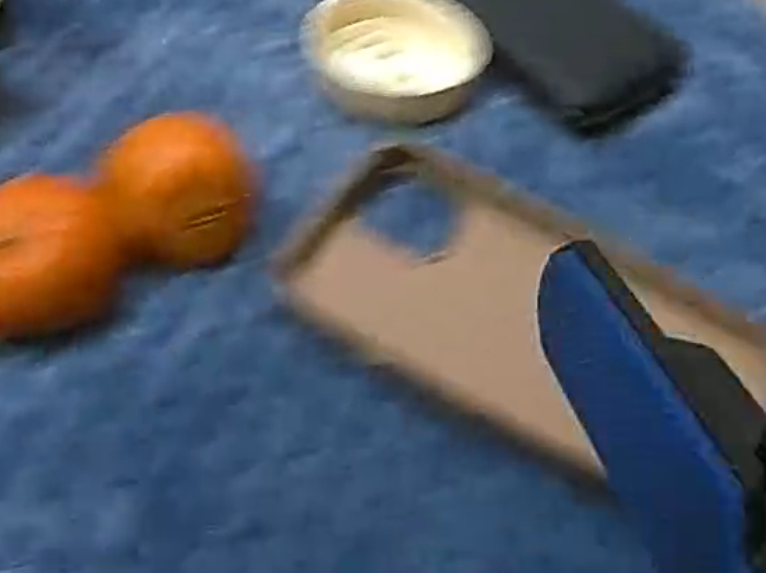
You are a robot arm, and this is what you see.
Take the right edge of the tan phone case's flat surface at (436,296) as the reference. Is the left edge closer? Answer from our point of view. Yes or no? Yes.
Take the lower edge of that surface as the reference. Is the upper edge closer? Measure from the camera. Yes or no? No.
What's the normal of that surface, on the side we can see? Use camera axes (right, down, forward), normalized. (0.24, -0.59, -0.77)
